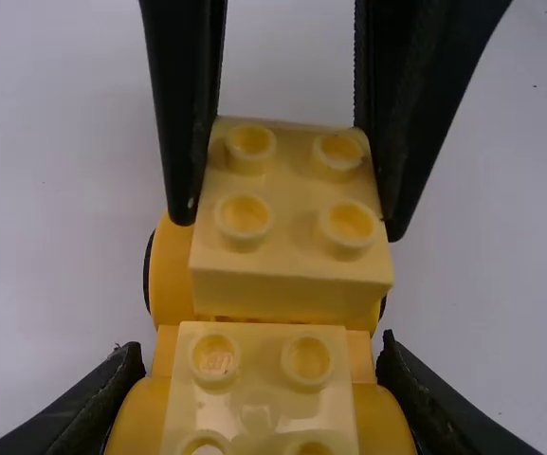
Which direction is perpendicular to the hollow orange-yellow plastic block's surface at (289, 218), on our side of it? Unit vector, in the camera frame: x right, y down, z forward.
[0.09, -0.49, -0.87]
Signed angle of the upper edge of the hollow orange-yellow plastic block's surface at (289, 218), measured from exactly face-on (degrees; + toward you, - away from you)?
-31
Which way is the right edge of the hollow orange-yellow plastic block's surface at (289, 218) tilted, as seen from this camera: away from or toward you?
away from me
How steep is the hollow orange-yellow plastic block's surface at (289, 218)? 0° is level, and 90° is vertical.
7 deg
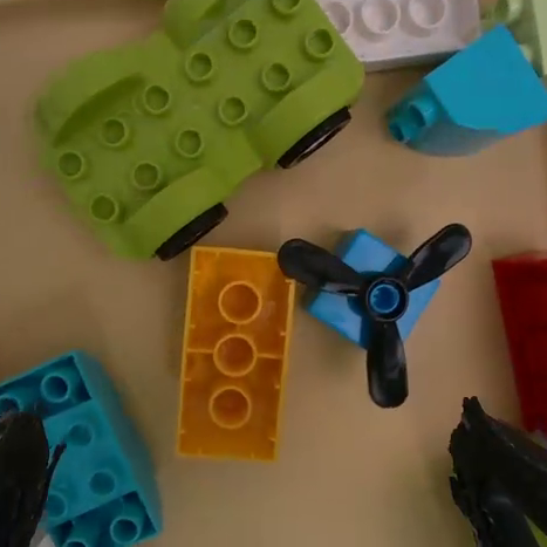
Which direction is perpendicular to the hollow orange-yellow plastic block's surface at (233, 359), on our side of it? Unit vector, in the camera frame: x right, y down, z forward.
[0.07, -0.04, -1.00]
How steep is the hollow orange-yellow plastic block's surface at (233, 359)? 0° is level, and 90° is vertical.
5 deg
